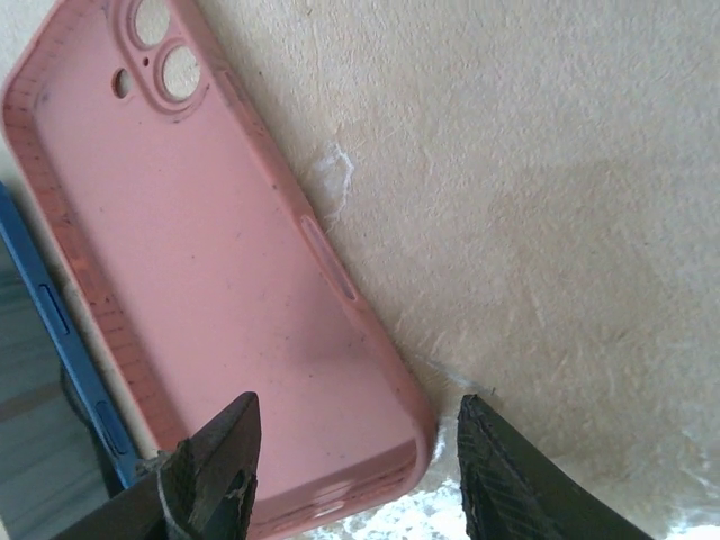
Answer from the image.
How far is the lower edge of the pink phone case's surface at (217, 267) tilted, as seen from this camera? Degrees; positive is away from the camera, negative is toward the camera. 8
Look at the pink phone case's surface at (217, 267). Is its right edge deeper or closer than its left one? Closer.
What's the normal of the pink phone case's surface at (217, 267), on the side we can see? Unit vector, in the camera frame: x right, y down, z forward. [-0.38, 0.11, -0.92]
